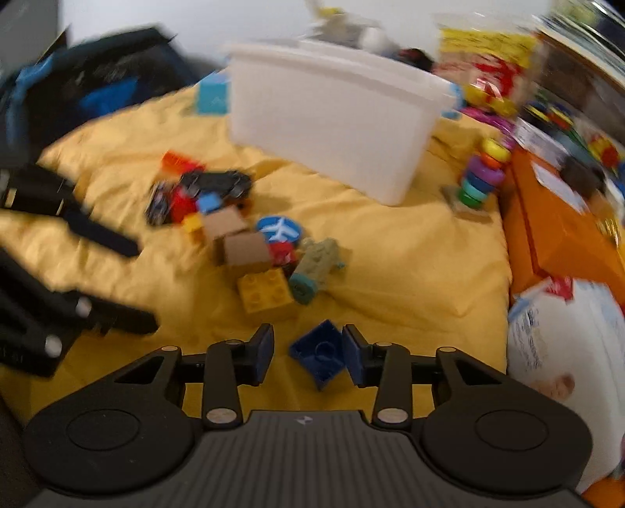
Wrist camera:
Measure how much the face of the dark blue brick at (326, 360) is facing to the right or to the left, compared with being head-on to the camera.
9° right
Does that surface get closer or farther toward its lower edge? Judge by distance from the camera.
closer
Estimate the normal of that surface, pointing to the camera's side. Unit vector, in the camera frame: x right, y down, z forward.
x=0.10, y=-0.68, z=-0.72
